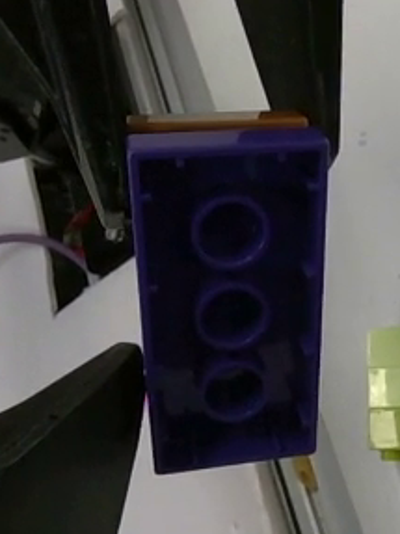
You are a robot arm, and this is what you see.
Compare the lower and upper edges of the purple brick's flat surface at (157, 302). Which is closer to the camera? Upper.
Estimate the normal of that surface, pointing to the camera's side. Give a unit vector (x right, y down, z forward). x=0.04, y=0.43, z=-0.90
